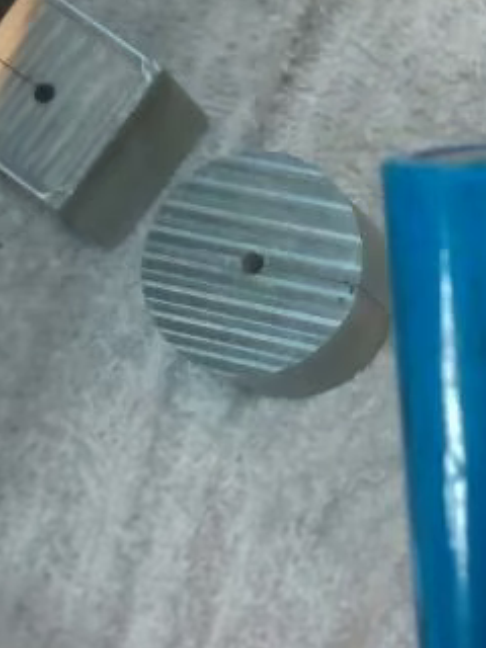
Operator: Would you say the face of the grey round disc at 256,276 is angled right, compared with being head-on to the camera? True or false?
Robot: False.
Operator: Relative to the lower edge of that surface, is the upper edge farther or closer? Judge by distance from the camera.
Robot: Farther.
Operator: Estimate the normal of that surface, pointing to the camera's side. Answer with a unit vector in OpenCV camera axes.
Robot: x=-0.35, y=-0.18, z=-0.92
